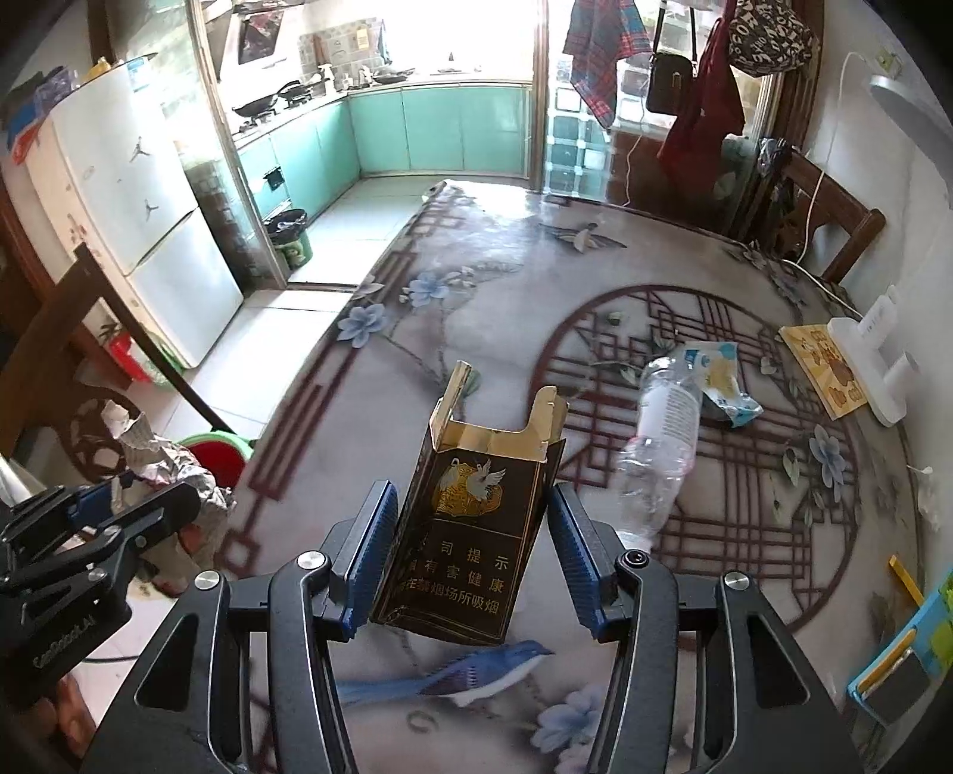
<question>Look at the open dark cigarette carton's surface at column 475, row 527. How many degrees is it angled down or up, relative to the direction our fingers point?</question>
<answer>up by 32 degrees</answer>
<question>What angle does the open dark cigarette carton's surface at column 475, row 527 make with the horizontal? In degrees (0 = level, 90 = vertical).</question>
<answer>19 degrees</answer>
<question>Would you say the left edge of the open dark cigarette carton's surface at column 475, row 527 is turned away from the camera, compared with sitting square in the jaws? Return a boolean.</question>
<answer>true</answer>
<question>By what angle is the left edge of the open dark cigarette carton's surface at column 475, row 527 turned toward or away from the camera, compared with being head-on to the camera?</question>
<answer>away from the camera by 8 degrees</answer>
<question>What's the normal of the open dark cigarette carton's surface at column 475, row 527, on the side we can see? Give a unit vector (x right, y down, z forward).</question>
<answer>[-0.13, -0.30, -0.94]</answer>
